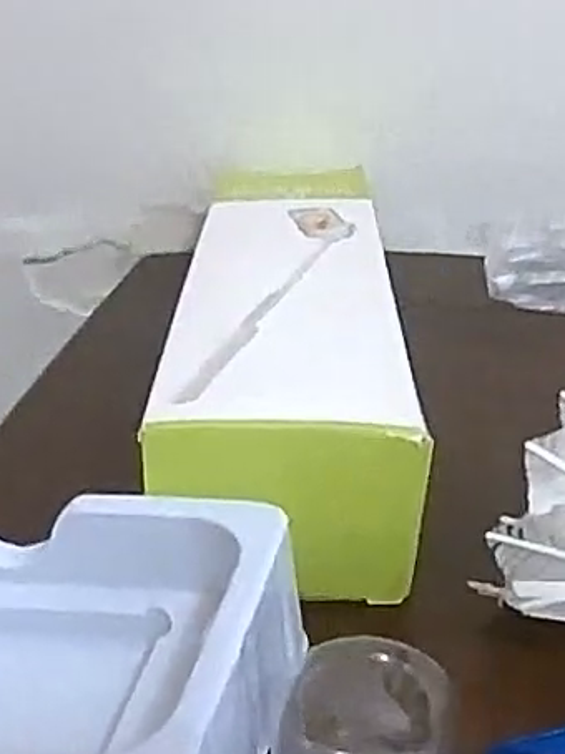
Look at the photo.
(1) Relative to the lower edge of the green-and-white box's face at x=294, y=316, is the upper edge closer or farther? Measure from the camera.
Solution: Farther.
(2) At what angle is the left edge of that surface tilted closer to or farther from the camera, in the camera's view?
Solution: Closer by 1°.
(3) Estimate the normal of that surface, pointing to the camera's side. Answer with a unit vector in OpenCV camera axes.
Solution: [0.00, -0.91, -0.41]
